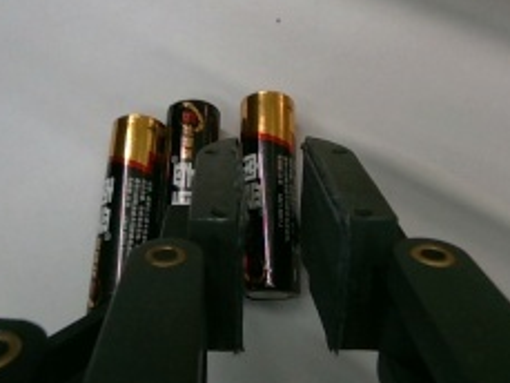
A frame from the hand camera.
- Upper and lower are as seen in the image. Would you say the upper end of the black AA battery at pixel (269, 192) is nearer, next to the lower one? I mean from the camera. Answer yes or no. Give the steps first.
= Ends: upper (264, 92); lower (274, 297)
Axis, lower to upper (right, down, forward): (-0.04, -0.97, 0.25)
Result: no
